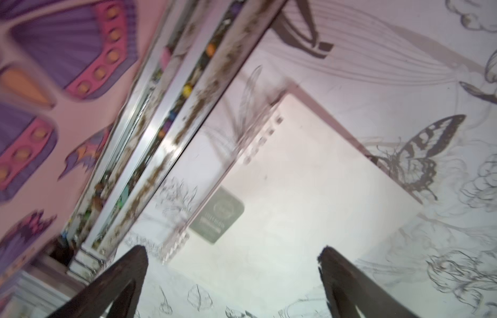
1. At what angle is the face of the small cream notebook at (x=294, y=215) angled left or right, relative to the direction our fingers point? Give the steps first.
Normal (right, down, forward): [0.01, 0.43, -0.90]
Fingers: [-0.07, -0.47, 0.88]
Result: 4° left.
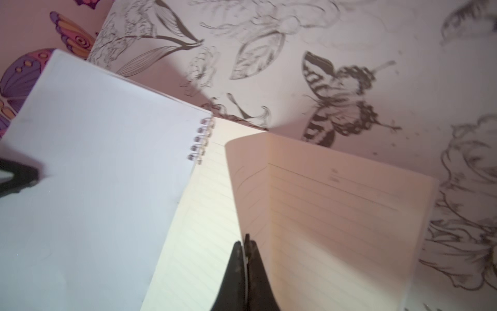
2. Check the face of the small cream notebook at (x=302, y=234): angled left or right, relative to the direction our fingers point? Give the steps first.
Normal (right, down, forward): [-0.36, -0.19, -0.91]
Fingers: [-0.01, -0.46, 0.89]
Result: Left.
